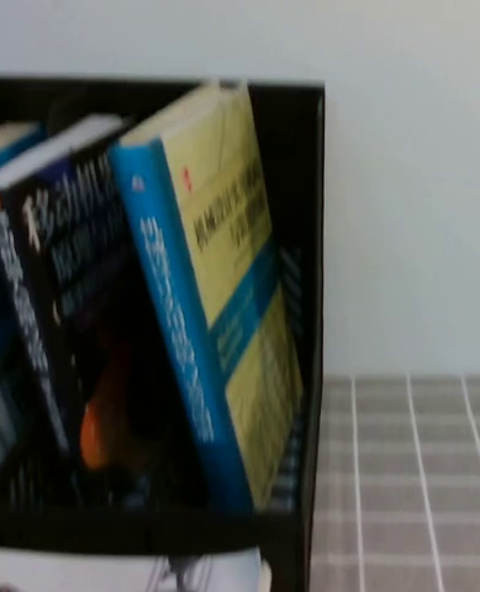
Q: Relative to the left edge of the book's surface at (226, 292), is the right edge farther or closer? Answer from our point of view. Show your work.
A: Normal (right, down, forward): x=0.95, y=-0.07, z=-0.31
Result: farther
